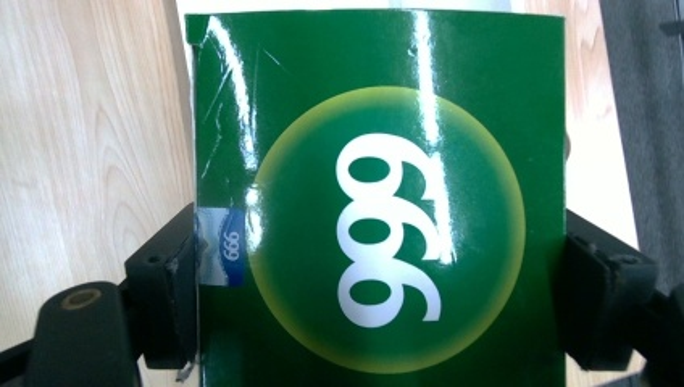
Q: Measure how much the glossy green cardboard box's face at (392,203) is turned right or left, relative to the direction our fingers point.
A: 1° right
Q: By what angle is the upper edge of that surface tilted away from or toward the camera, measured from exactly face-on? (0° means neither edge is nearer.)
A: 5° toward
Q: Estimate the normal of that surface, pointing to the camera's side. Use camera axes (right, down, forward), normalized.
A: (0.03, 0.06, -1.00)
